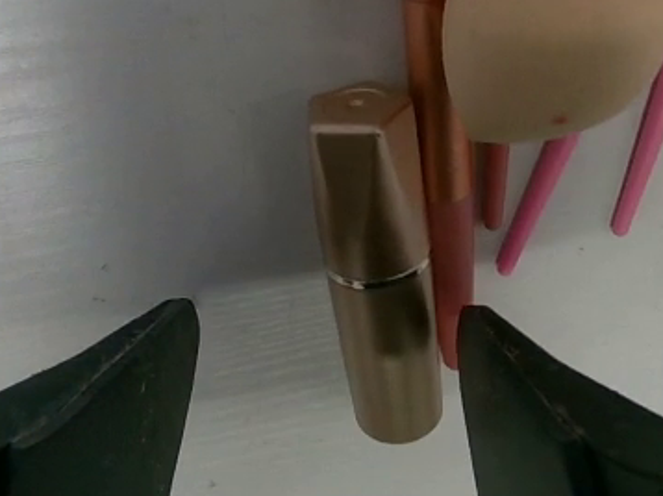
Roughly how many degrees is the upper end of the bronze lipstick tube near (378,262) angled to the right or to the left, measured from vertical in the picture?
to the left by 7°

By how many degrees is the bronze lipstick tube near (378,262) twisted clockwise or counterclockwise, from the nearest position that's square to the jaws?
counterclockwise by 7°

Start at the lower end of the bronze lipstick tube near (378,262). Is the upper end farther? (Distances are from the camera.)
no

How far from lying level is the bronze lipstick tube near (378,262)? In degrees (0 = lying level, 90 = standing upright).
2°

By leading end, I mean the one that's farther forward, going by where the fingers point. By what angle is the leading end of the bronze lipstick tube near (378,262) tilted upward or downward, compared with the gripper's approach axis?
upward by 75°

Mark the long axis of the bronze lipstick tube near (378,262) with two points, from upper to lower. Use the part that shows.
(356,85) and (400,443)

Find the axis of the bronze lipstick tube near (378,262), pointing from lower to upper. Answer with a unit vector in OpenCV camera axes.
(-0.14, -0.80, -0.59)

